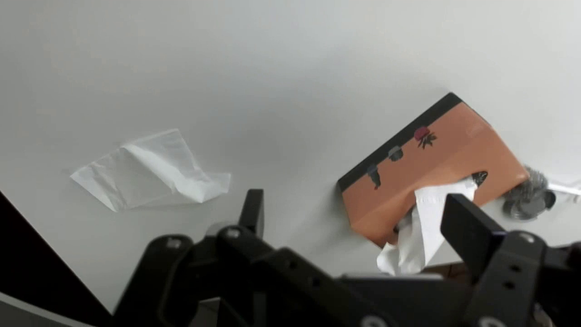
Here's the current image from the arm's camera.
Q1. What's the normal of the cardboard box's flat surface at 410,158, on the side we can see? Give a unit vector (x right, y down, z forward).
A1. [-0.73, -0.56, -0.40]

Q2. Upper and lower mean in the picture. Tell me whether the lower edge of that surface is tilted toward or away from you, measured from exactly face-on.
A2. toward me

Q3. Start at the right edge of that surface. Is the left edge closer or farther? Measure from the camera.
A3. farther

